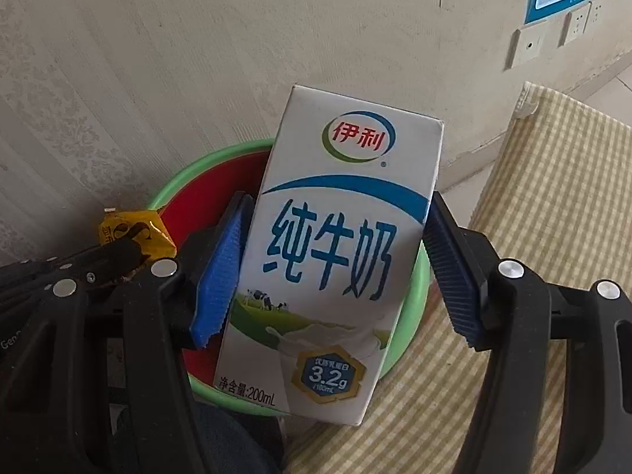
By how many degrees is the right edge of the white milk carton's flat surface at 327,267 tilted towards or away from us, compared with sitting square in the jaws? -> 3 degrees towards us.
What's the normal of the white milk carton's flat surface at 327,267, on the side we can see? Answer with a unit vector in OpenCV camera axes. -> x=-0.10, y=0.07, z=-0.99
